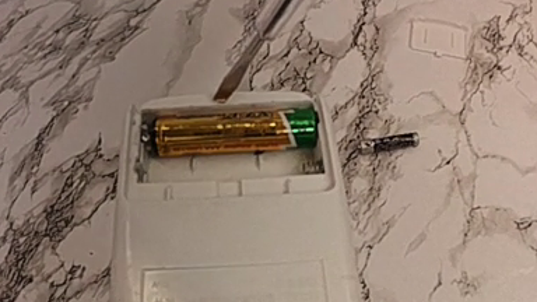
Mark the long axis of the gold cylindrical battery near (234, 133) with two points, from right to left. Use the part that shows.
(318, 124) and (149, 142)
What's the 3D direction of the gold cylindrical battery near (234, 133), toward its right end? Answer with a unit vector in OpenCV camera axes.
[0.99, -0.10, 0.07]
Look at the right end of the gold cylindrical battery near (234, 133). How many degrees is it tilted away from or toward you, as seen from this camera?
0 deg
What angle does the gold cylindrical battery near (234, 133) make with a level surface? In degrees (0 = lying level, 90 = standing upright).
5 deg
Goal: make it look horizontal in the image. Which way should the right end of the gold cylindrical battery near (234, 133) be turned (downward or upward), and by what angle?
Turn it down by 6 deg
